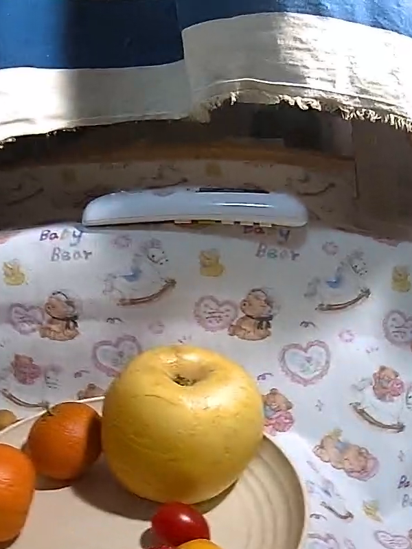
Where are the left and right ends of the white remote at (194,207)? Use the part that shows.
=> (80,212) and (308,214)
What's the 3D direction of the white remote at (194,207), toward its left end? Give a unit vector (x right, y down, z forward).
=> (-0.99, -0.04, 0.13)
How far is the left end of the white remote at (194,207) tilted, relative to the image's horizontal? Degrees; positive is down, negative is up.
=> -1
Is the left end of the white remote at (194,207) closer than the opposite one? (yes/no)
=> no
